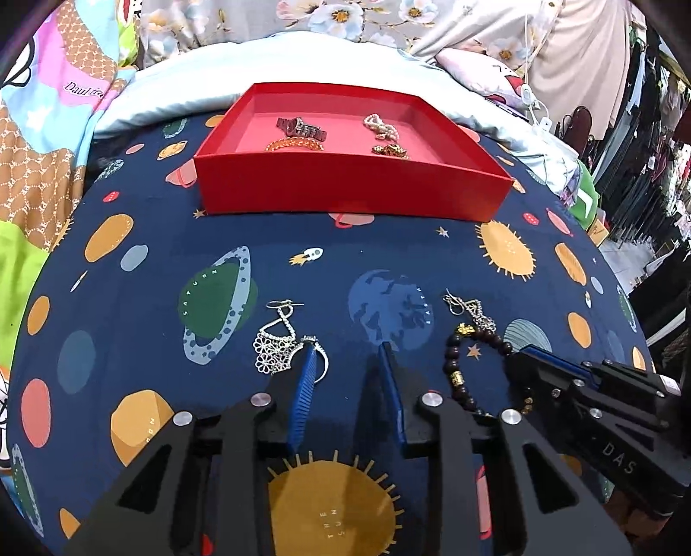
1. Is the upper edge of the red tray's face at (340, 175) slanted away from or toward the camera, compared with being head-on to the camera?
toward
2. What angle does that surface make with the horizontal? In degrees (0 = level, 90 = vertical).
89 degrees
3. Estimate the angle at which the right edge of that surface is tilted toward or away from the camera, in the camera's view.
8 degrees away
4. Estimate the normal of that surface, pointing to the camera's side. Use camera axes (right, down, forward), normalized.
(0.12, 0.82, -0.56)
